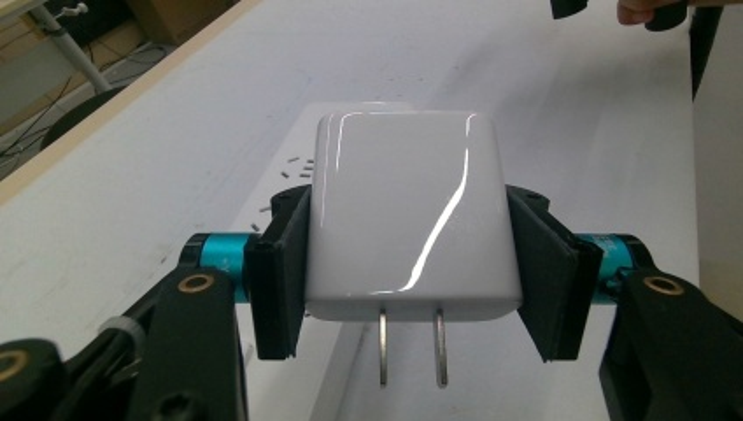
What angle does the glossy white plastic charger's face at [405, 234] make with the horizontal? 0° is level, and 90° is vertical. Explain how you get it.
Normal (right, down, forward): x=-0.06, y=-0.40, z=-0.91
Up: x=-0.20, y=-0.63, z=-0.75
Result: 18 degrees
